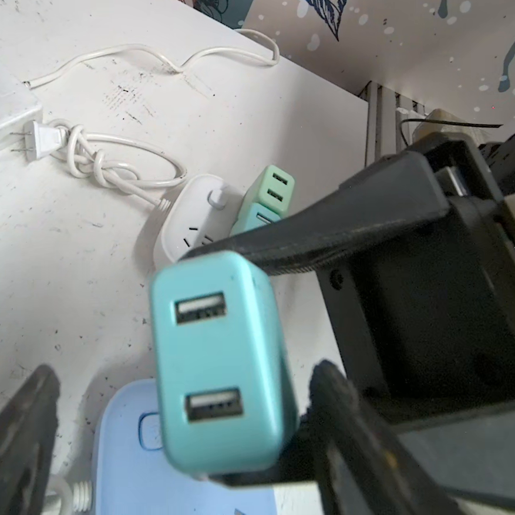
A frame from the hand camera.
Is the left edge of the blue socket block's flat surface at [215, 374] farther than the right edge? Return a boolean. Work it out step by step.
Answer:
Normal (right, down, forward): (-0.08, -0.10, -0.99)
Result: true
